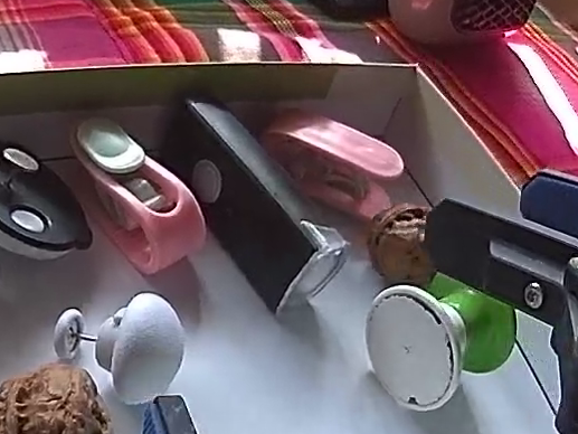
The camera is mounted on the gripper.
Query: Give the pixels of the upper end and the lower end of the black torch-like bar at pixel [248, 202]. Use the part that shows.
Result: [179, 103] and [314, 303]
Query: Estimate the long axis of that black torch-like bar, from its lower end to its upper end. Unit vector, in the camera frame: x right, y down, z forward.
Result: [-0.54, -0.77, 0.34]
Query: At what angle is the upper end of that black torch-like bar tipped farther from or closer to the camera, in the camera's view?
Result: 24° farther
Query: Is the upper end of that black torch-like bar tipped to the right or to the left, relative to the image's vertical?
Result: left
